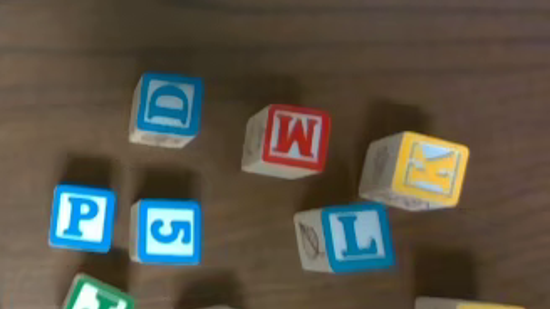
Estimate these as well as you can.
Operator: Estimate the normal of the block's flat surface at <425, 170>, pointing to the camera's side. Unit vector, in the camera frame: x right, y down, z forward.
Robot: [0.34, -0.15, -0.93]
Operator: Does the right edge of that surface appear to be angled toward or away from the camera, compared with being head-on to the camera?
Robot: away
